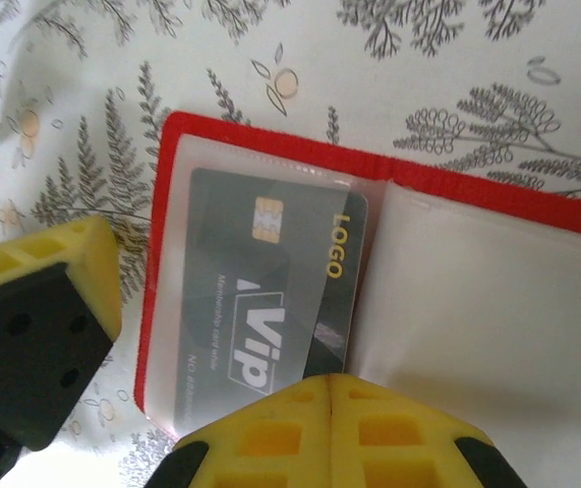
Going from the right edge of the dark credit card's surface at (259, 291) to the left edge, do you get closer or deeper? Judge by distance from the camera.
Deeper
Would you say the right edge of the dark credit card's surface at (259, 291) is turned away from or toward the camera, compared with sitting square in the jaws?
Toward
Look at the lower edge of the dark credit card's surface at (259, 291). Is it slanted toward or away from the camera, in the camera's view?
Away
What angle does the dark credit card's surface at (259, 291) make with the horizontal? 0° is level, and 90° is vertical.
2 deg
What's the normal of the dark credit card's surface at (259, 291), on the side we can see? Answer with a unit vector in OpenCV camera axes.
(-0.51, 0.07, -0.86)
